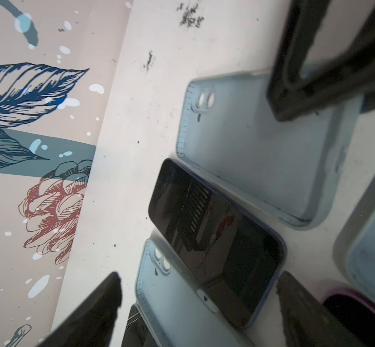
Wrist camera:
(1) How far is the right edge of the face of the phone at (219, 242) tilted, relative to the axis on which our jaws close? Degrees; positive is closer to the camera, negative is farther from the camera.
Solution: 45
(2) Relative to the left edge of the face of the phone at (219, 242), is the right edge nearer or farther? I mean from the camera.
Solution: nearer
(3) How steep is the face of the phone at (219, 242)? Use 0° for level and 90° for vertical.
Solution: 1 deg
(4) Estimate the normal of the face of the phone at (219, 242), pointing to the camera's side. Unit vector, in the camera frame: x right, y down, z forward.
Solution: x=-0.74, y=-0.09, z=-0.67
